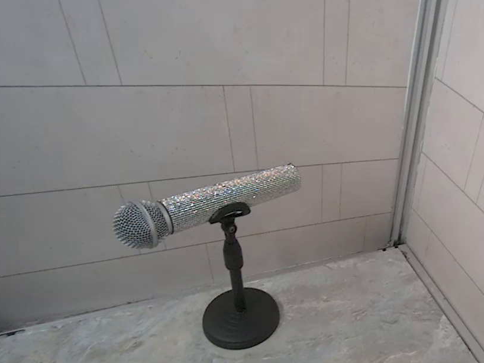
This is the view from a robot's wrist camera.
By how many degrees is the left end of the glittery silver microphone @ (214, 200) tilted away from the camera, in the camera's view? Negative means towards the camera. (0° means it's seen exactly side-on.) -24
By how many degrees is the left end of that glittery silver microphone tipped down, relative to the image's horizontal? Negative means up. 19
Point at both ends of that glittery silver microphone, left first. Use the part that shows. (115, 235) and (298, 171)
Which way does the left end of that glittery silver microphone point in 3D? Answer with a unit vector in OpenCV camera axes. (-0.84, 0.30, -0.46)
